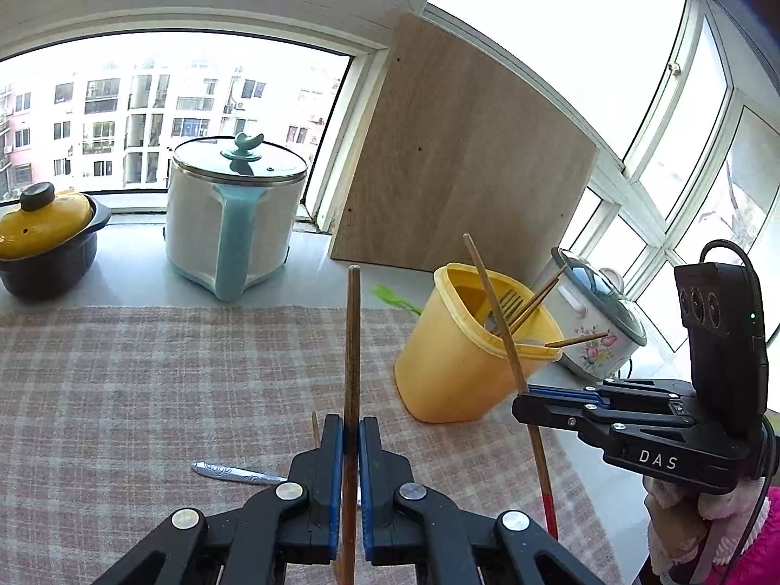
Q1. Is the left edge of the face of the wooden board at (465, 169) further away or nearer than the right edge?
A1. Nearer

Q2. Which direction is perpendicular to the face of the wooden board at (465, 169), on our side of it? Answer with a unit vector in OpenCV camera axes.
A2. x=0.41, y=0.53, z=-0.74

